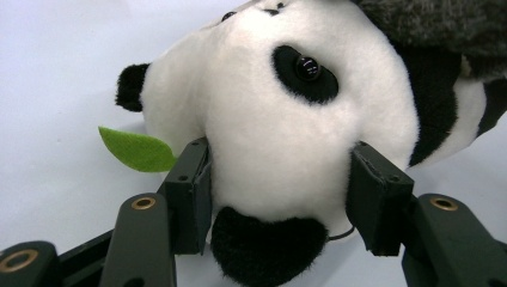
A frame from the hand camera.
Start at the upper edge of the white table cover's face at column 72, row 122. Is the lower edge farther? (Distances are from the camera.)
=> Nope
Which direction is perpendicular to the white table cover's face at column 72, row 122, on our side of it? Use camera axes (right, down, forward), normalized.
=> [0.31, -0.57, -0.76]
